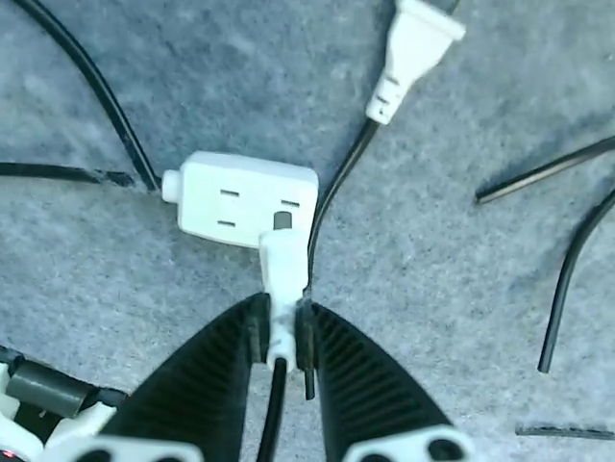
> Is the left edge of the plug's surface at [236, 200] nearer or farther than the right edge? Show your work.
Normal (right, down, forward): (-0.07, 0.40, -0.91)
Result: farther
